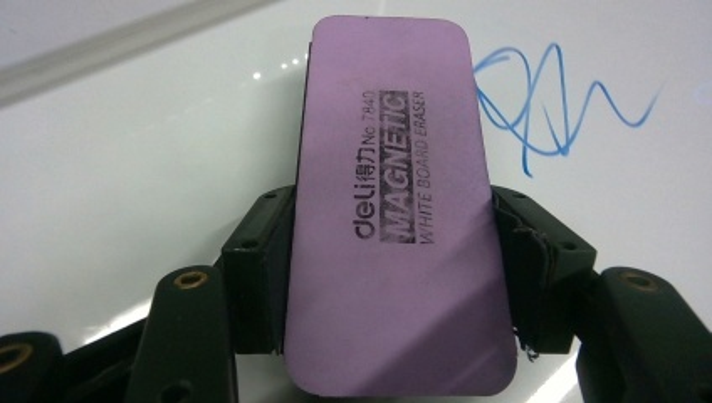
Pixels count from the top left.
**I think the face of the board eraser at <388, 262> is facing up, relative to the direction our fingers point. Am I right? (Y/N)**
Y

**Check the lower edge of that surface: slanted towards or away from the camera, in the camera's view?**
towards

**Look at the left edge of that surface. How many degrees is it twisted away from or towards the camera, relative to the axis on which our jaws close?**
4 degrees towards

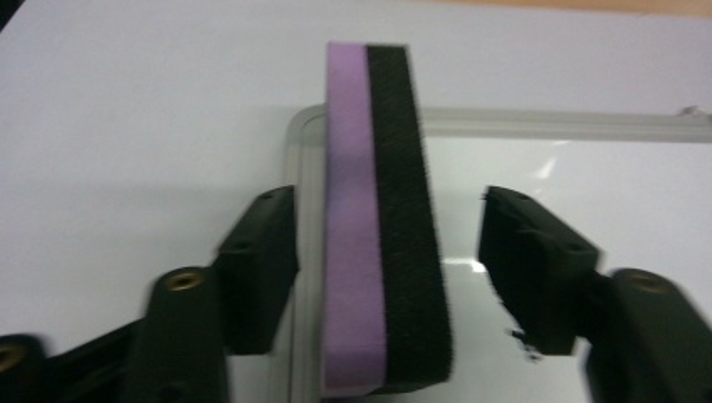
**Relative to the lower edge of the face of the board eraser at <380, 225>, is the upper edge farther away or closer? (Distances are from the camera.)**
farther away

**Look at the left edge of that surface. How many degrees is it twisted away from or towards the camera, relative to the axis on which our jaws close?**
3 degrees towards

